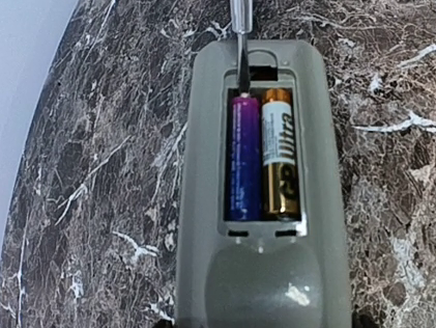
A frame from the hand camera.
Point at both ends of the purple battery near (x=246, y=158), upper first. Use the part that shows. (x=246, y=97) and (x=246, y=220)
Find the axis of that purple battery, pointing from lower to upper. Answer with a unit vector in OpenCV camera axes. (0.04, -0.91, 0.41)
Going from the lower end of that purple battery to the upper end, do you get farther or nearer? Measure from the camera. farther
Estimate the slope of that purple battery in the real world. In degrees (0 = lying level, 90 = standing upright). 8°
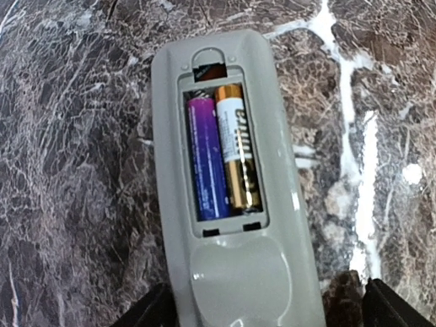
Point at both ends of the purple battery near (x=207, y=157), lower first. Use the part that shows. (x=217, y=219) and (x=200, y=96)
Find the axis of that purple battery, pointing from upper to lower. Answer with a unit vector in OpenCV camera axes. (0.14, 0.96, -0.24)
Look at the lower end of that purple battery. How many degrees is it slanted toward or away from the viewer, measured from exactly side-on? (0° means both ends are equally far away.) 16° toward
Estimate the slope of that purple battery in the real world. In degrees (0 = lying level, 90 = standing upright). 0°
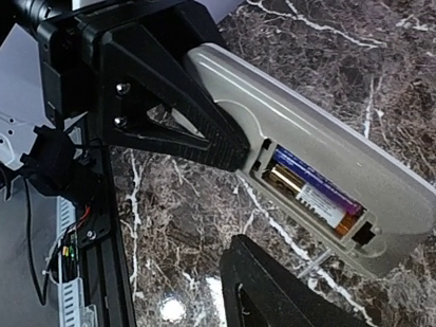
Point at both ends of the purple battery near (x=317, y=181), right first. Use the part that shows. (x=359, y=213) and (x=274, y=149)
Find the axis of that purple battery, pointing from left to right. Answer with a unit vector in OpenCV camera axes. (0.75, 0.60, -0.28)
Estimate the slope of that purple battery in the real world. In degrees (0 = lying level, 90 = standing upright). 25°
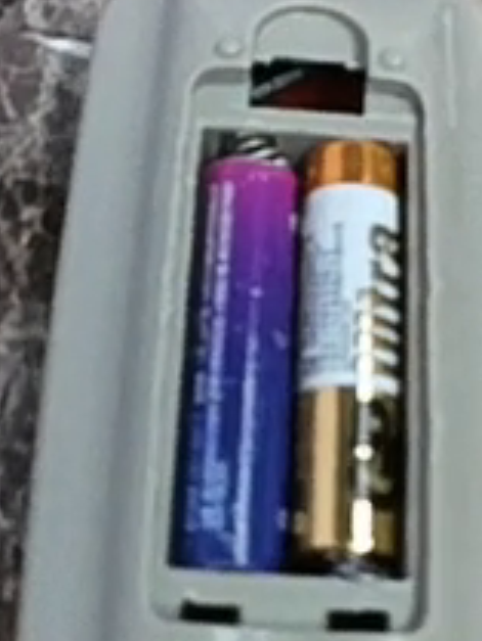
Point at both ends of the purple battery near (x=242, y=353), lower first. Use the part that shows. (x=236, y=570) and (x=249, y=136)
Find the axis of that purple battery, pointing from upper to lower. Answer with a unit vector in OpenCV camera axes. (-0.03, 0.92, -0.39)
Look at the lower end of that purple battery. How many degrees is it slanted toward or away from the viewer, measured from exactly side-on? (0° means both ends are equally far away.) 22° toward
